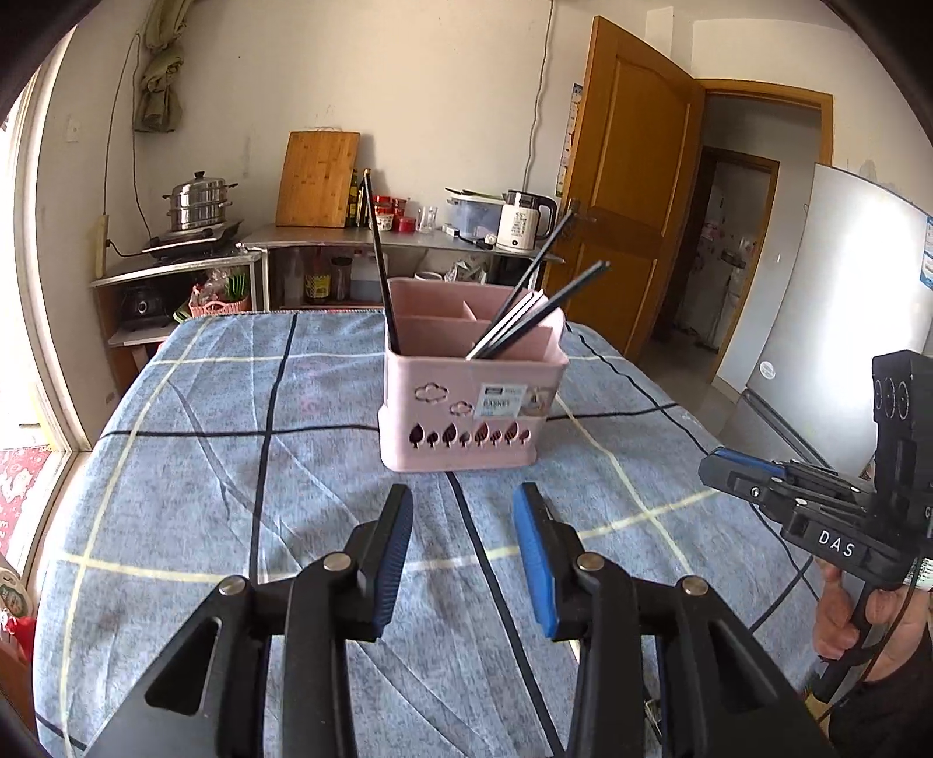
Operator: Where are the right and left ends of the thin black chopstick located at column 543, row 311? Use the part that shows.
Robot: column 606, row 261 and column 480, row 362
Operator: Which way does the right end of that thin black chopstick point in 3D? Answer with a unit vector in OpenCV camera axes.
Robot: x=0.67, y=-0.54, z=-0.51
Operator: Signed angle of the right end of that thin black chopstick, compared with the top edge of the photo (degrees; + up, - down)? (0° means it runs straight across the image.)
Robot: 39
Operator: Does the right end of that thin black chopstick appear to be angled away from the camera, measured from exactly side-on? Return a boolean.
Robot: false
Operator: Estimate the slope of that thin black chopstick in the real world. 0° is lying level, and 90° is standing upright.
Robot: 55 deg
